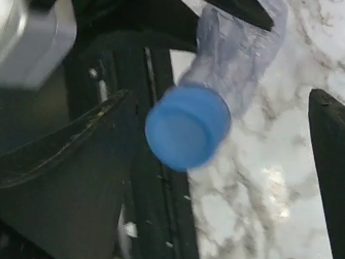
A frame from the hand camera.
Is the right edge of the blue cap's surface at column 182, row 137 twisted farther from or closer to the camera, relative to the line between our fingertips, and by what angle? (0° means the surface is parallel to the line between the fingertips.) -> closer to the camera by 11 deg
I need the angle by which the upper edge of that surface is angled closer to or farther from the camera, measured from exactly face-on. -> closer to the camera by 24 deg
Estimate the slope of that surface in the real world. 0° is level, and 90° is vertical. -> 17 deg
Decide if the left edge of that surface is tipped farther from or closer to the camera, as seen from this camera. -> farther from the camera
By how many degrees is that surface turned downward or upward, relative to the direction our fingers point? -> upward by 39 deg
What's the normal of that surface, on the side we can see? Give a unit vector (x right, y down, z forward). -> x=-0.33, y=0.37, z=-0.87
